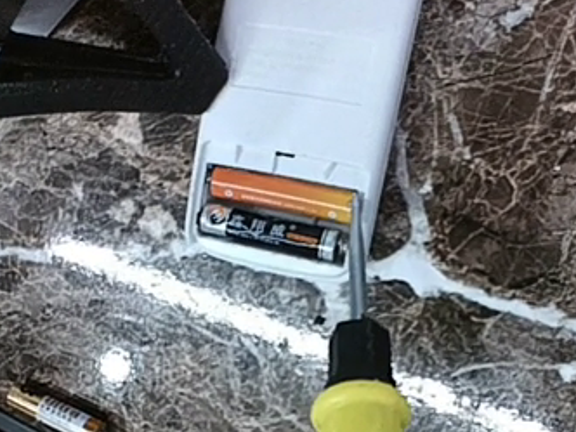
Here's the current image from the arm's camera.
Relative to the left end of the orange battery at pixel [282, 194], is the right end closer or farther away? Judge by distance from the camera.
Closer
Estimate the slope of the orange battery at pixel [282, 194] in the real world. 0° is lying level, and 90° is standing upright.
2 degrees
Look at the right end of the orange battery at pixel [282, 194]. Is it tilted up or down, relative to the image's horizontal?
Down
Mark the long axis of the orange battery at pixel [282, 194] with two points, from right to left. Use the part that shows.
[355, 208] and [208, 181]
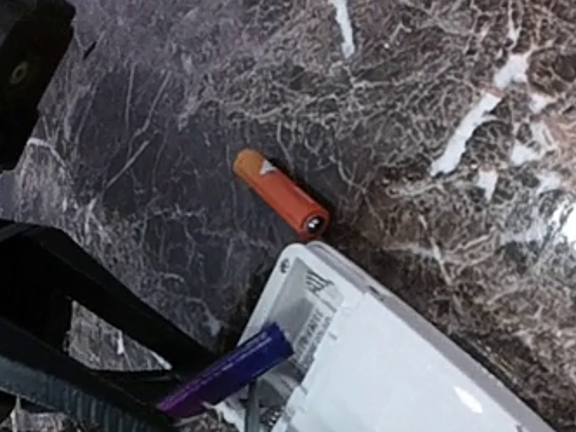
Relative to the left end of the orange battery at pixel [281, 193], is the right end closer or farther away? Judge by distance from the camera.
Closer
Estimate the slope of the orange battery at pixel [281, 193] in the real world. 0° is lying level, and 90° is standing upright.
2 degrees
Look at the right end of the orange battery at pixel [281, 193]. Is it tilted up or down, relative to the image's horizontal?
Down
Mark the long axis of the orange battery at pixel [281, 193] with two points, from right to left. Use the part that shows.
[325, 230] and [237, 157]
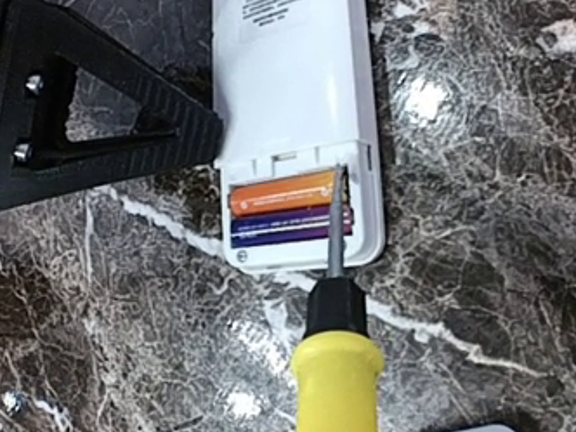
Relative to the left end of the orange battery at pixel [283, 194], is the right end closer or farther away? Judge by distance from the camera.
Closer
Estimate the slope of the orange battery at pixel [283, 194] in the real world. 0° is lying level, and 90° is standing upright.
0 degrees
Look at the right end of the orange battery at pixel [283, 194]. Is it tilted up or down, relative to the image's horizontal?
Up
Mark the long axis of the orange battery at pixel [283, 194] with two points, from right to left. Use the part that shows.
[336, 186] and [230, 203]
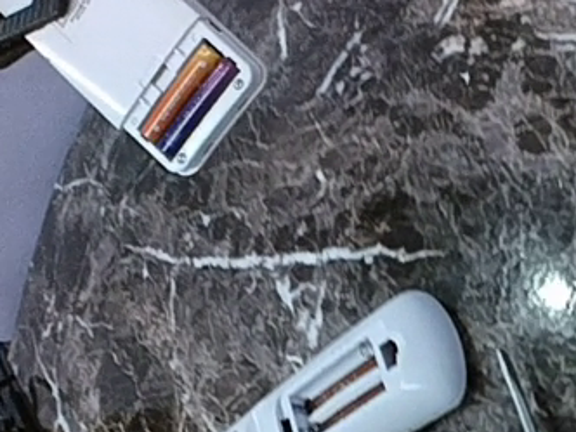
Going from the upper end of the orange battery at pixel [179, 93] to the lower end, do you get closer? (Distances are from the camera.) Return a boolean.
False
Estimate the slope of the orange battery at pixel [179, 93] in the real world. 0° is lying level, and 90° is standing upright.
0 degrees
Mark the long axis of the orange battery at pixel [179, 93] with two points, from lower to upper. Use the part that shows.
[146, 140] and [214, 49]
